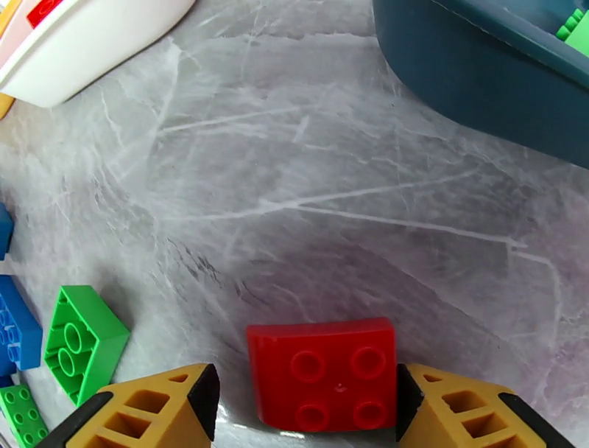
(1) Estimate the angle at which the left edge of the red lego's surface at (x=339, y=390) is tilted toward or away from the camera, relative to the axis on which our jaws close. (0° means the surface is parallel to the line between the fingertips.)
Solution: 6 degrees away from the camera
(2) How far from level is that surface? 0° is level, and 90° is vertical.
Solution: 5 degrees
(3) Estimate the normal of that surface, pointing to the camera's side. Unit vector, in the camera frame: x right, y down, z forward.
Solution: [-0.14, -0.07, -0.99]
